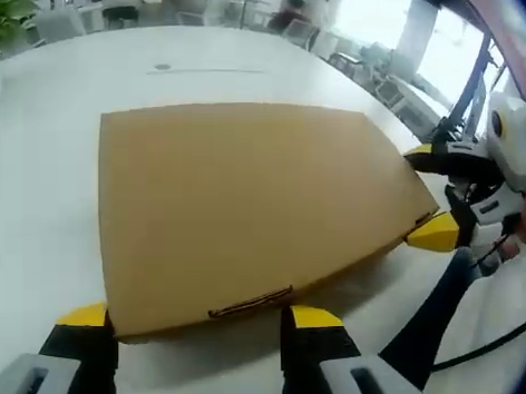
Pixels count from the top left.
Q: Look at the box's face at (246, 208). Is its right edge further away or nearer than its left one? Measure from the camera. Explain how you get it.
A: Normal (right, down, forward): (0.31, -0.58, -0.75)
Result: Further away
